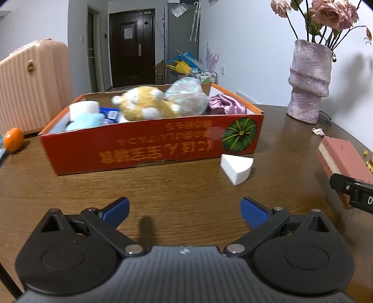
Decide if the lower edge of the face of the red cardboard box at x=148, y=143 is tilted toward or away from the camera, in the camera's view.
Away
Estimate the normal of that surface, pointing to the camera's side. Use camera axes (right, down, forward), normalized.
[0.22, 0.58, -0.78]
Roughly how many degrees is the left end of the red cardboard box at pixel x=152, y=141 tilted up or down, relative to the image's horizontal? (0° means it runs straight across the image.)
Down by 7 deg
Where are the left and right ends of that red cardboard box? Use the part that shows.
x=41, y=158 and x=265, y=130
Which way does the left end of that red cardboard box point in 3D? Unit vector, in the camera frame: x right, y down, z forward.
[-0.97, 0.12, -0.19]
